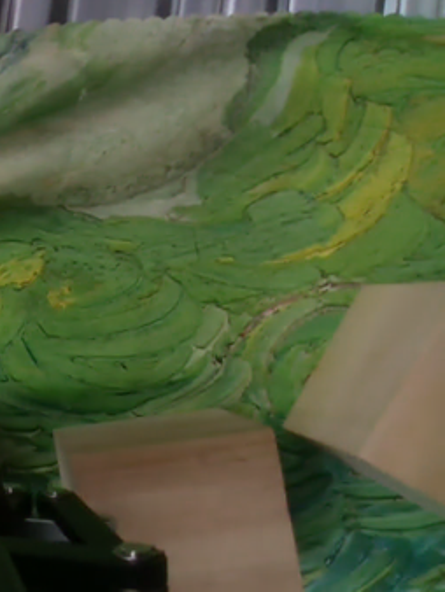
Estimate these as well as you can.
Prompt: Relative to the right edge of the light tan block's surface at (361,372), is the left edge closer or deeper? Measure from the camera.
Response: Deeper.

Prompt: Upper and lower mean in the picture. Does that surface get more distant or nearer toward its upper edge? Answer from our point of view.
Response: More distant.

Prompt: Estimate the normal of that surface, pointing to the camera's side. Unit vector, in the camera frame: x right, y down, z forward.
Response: (-0.84, -0.49, -0.25)

